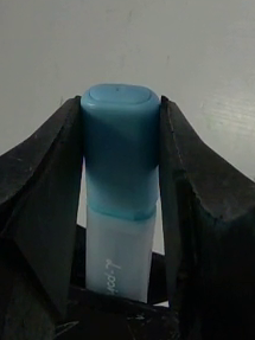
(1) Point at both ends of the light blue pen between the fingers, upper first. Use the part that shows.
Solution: (125, 84) and (118, 301)
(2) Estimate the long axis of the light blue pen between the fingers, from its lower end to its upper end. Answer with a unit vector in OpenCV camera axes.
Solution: x=0.03, y=-0.77, z=-0.64
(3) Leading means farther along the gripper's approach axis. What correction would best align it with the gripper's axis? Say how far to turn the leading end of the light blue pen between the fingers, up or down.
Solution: turn it 66 degrees down
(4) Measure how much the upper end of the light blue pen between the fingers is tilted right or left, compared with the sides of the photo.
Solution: 2 degrees right
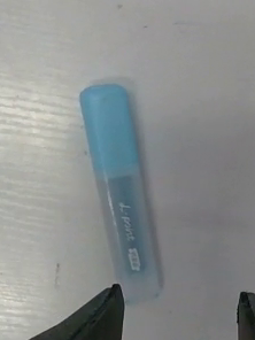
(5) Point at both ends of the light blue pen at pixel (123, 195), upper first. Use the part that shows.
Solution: (102, 84) and (142, 300)
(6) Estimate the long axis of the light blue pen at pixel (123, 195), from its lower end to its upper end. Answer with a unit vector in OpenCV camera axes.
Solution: x=-0.17, y=-0.98, z=-0.13
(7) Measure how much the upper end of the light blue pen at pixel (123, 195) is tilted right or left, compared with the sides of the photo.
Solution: 11 degrees left
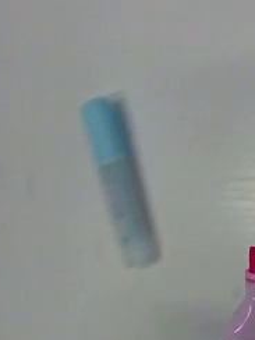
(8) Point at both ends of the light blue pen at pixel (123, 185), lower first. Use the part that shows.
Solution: (145, 267) and (98, 97)
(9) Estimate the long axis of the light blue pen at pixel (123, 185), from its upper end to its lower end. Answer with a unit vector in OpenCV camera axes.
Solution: x=0.23, y=0.94, z=-0.24
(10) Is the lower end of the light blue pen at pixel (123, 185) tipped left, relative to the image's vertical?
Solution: no
